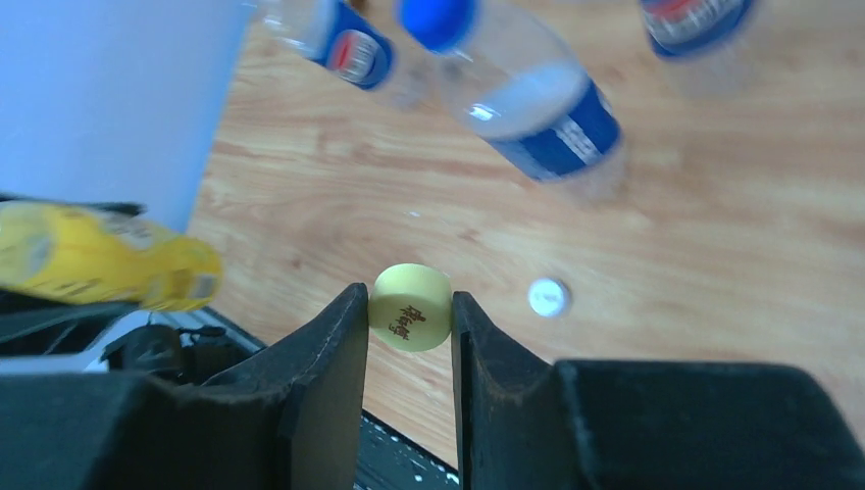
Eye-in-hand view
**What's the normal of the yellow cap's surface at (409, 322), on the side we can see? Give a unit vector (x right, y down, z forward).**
x=-0.12, y=0.47, z=-0.88

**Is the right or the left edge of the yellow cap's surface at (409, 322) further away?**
Left

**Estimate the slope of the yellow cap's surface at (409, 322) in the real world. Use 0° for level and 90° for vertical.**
47°

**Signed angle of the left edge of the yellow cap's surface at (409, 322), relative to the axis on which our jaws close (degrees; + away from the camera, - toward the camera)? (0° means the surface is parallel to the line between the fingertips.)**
7

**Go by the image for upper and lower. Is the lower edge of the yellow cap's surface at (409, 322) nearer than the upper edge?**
Nope

